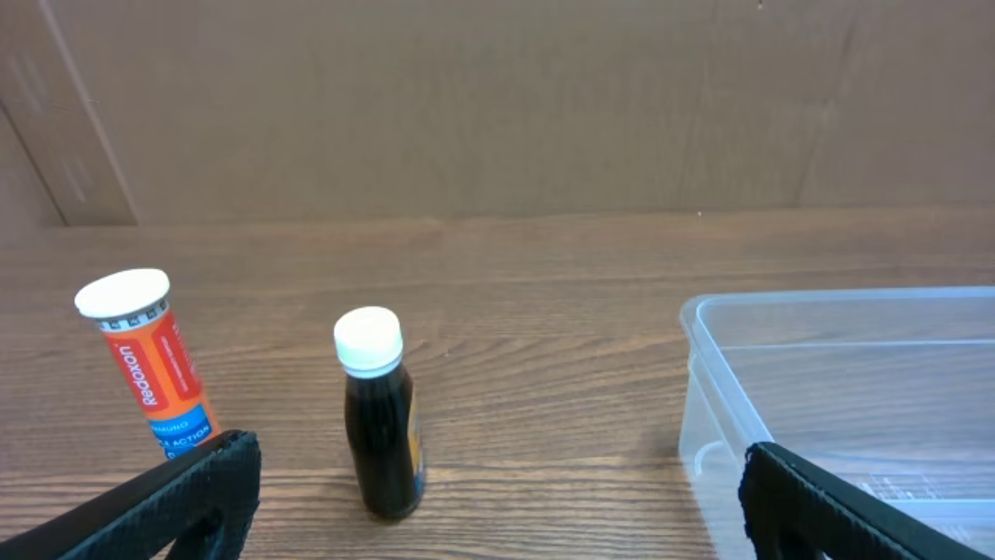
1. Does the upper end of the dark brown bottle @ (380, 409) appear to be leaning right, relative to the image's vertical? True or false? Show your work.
Ends: upper (362, 308); lower (399, 517)
Result: false
